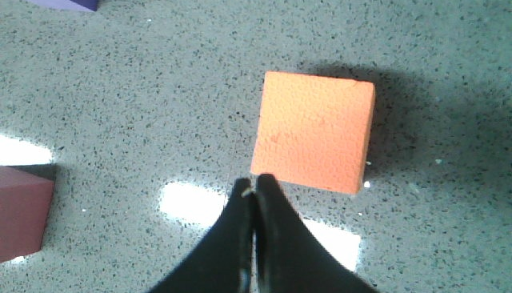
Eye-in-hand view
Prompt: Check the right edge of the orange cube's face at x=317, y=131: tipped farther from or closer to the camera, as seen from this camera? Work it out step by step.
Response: Normal (right, down, forward): (-0.30, 0.00, -0.95)
Result: closer

